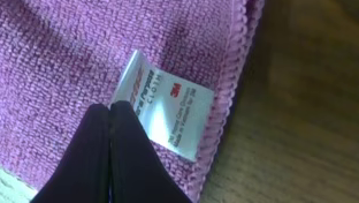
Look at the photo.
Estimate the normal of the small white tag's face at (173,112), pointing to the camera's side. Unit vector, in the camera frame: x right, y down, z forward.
(-0.11, 0.18, -0.98)

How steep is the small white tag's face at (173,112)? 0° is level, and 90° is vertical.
4°.

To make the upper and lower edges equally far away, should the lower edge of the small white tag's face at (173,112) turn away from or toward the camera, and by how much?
Turn it toward the camera by 12°.

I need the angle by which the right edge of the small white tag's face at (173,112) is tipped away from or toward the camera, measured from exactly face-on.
Toward by 7°.

